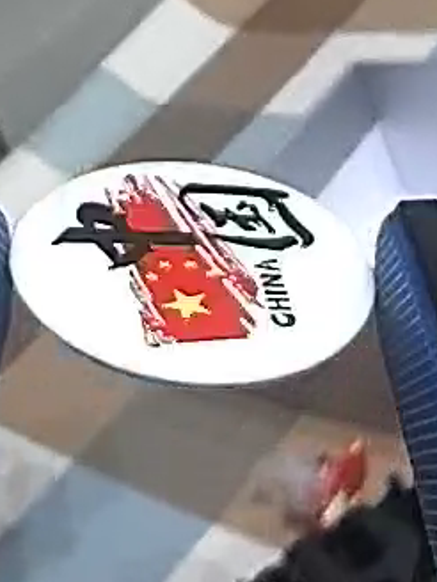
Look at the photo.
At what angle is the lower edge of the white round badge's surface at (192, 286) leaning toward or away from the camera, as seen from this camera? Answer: 49 deg toward
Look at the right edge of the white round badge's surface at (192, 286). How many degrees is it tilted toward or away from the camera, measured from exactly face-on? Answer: 10 deg away
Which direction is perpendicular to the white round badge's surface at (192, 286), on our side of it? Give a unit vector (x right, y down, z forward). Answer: [0.13, -0.74, -0.66]
